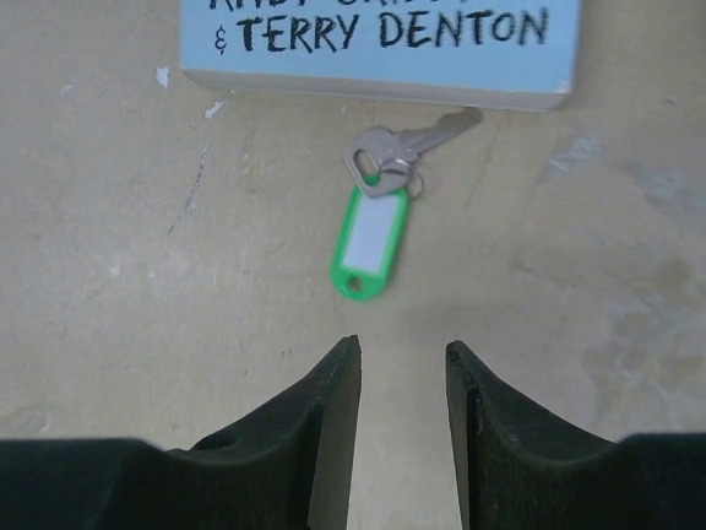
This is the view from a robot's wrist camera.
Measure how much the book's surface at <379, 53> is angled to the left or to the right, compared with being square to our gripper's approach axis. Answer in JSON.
{"direction": "left", "degrees": 2}

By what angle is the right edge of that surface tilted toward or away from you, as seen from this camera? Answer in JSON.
{"direction": "toward", "degrees": 4}

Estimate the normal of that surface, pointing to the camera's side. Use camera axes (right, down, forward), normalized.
(-0.13, 0.03, -0.99)

